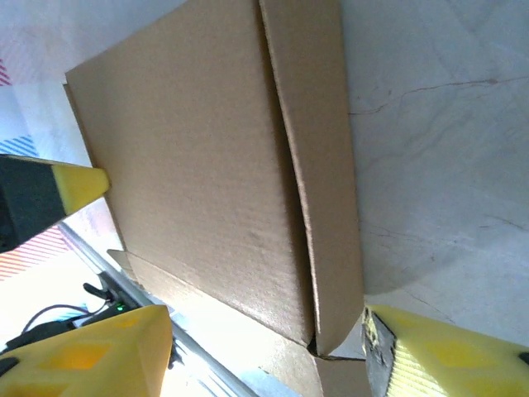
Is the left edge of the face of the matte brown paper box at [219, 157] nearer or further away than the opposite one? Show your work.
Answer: Normal (right, down, forward): x=-0.68, y=0.36, z=-0.64
Result: further away
